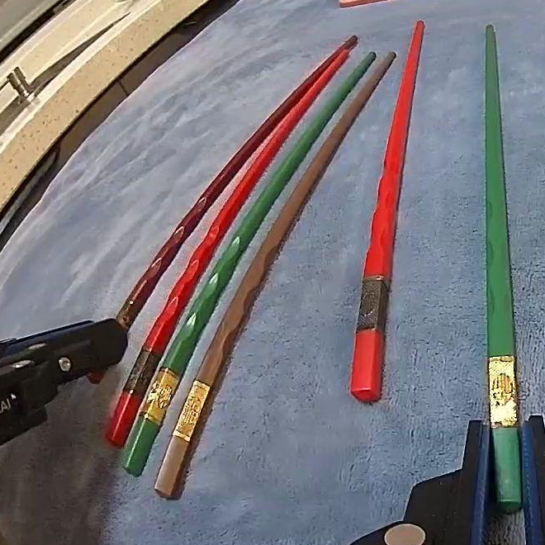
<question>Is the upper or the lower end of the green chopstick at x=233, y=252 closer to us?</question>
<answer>lower</answer>
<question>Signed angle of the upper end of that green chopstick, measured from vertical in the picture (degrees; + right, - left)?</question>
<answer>30</answer>
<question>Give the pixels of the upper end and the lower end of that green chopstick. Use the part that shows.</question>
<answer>x=373, y=52 and x=129, y=473</answer>
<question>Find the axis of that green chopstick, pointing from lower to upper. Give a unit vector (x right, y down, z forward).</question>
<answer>x=0.43, y=-0.79, z=0.44</answer>
